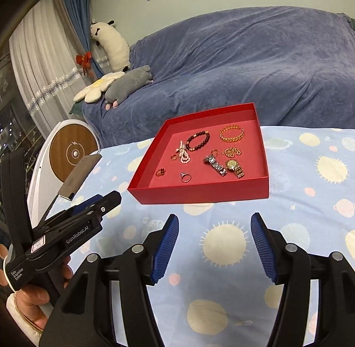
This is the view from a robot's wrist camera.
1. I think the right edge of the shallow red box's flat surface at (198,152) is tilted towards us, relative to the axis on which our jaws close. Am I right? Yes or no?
yes
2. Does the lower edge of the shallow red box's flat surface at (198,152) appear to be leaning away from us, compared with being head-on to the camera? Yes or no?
no
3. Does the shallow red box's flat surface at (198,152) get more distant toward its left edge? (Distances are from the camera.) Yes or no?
yes
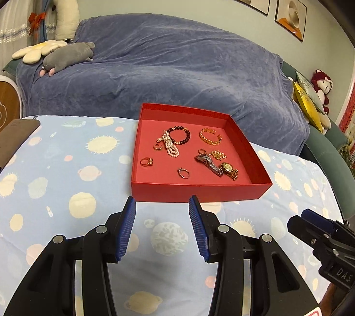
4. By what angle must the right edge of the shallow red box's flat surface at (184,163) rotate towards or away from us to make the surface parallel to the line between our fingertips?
turn it towards us by 7 deg
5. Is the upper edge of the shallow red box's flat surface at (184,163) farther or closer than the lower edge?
farther
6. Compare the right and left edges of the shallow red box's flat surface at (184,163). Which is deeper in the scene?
the right edge
